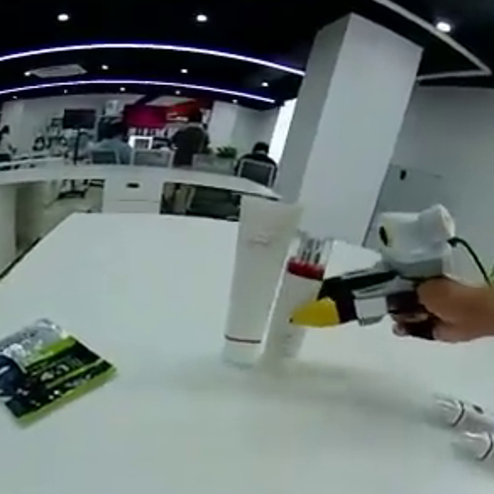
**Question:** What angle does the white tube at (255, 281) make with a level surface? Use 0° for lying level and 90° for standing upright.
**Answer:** 88°

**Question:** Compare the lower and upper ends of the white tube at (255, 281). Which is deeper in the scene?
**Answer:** lower

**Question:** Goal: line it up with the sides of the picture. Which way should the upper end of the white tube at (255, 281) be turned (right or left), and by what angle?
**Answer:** turn it 13° left

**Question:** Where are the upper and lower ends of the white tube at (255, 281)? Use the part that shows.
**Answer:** (275, 200) and (236, 364)

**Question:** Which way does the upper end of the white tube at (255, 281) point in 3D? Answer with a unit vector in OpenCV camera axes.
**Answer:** x=0.20, y=-0.96, z=-0.21

